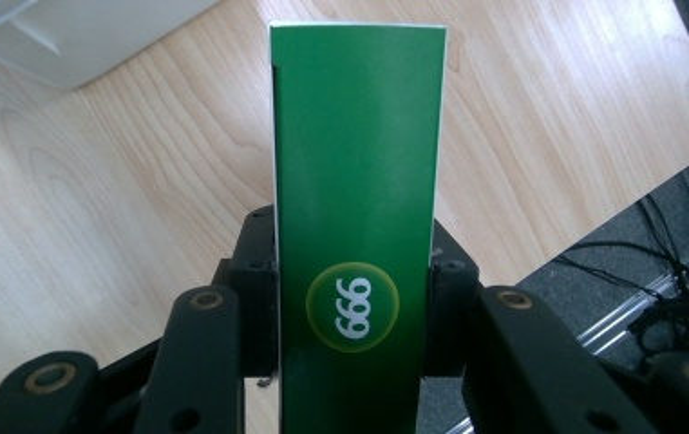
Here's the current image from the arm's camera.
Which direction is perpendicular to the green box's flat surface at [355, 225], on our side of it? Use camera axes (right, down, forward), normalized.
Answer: x=0.09, y=0.22, z=-0.97
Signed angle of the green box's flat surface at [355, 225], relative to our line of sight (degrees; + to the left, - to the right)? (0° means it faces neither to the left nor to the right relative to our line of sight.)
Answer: -7
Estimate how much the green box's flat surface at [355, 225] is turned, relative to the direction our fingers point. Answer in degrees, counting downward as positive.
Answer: -5
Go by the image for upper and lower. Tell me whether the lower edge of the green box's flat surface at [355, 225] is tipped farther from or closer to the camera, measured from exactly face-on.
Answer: farther from the camera
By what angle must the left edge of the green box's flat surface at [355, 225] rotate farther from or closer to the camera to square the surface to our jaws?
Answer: turn it closer to the camera by 1 deg
